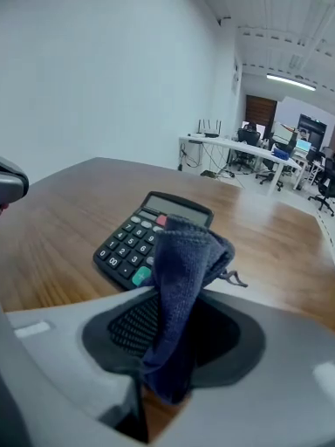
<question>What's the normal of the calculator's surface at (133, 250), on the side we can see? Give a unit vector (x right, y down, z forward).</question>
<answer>x=-0.09, y=-0.66, z=-0.75</answer>
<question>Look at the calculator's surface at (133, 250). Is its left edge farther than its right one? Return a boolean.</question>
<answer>true</answer>
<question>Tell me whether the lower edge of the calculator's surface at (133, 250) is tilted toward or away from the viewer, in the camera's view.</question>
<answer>toward the viewer</answer>
